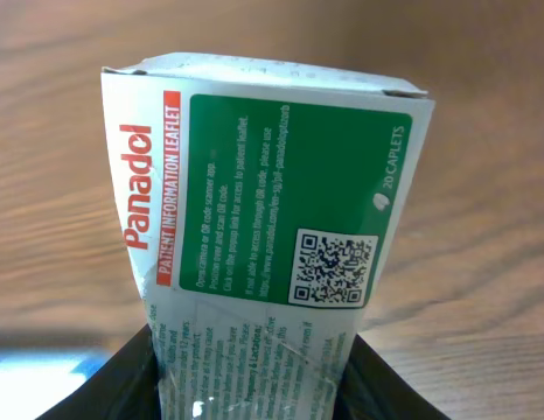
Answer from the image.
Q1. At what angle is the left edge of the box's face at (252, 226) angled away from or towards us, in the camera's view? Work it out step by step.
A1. Normal (right, down, forward): x=-0.06, y=0.29, z=-0.96
Result: 6° away

